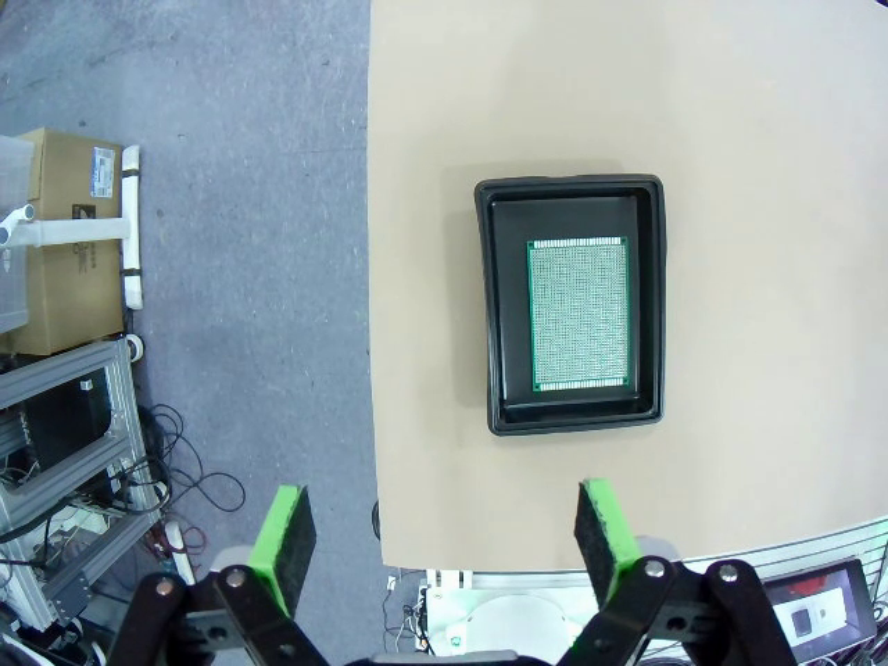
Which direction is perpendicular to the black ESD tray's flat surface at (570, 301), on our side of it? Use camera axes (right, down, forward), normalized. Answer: [-0.06, 0.20, -0.98]
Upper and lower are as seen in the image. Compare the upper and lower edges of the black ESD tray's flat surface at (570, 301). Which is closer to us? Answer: upper
